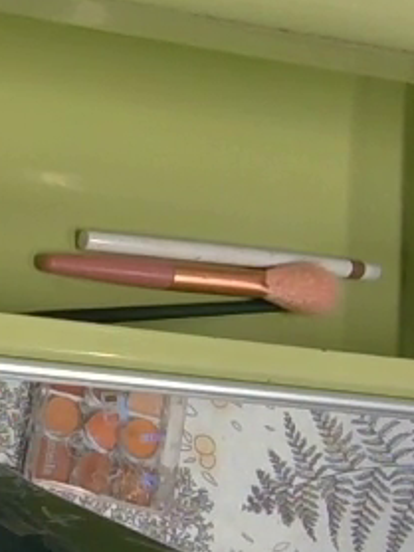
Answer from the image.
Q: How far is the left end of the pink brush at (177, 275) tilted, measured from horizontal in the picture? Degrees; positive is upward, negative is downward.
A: 6
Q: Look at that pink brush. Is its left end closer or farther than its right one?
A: Closer.
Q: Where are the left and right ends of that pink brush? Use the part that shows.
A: (36, 261) and (341, 292)
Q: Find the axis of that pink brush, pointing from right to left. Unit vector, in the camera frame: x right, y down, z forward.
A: x=-0.82, y=-0.11, z=-0.57
